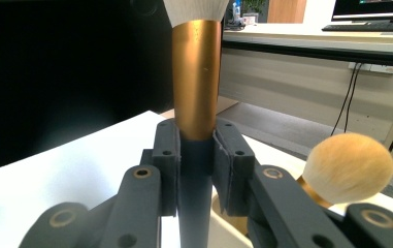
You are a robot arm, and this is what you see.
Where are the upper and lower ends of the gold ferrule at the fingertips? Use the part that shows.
(x=197, y=20) and (x=196, y=140)
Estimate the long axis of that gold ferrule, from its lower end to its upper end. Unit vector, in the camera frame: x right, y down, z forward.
[0.01, -0.96, -0.29]
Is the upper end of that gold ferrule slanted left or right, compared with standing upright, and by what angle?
right by 3 deg
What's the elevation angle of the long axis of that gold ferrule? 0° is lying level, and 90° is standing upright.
78 deg
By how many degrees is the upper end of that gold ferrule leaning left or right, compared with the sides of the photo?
right by 1 deg
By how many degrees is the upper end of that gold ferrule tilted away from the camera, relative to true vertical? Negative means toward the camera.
11
